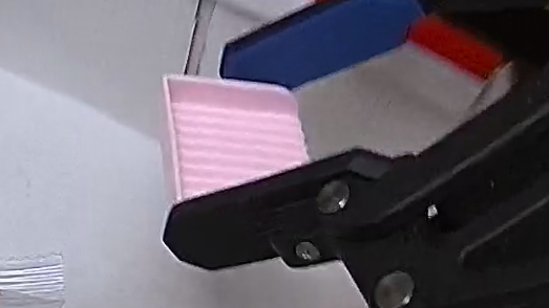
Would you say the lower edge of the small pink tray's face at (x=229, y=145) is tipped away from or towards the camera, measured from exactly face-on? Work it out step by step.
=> Normal (right, down, forward): x=0.38, y=-0.56, z=-0.74
Result: Towards the camera.
